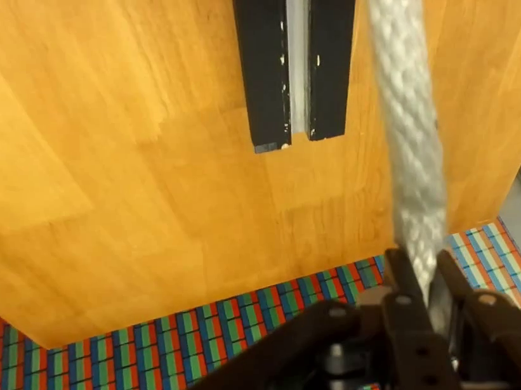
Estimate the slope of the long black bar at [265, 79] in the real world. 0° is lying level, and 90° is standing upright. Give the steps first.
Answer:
Ends: lower [269, 152]; upper [260, 0]
Axis, upper to lower (right, down, forward): x=0.05, y=0.65, z=0.76
Up: x=0.22, y=0.73, z=-0.64
Result: 0 degrees
